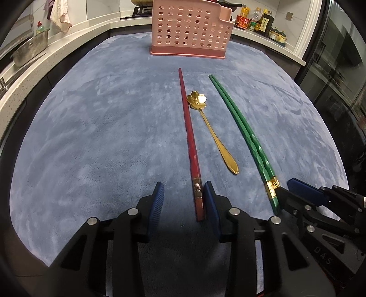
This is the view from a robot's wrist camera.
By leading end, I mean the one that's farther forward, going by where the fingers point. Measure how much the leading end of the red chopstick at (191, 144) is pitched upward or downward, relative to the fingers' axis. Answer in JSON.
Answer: {"direction": "up", "degrees": 44}
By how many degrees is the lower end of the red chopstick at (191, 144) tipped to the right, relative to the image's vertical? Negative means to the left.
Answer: 8
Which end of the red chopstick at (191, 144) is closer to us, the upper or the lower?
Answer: lower
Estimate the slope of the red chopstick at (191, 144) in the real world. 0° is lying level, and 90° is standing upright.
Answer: 0 degrees
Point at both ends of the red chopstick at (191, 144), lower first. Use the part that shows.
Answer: (201, 221) and (179, 68)
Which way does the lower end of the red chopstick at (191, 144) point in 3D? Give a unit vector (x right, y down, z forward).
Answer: (0.09, 0.86, -0.51)
